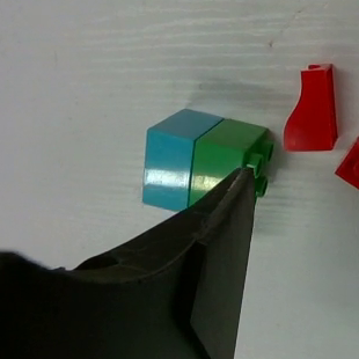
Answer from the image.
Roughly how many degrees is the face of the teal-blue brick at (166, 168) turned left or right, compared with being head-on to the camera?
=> left by 28°
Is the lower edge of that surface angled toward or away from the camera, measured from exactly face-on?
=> away
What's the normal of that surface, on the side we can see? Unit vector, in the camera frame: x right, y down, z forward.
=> [-0.42, 0.34, -0.84]
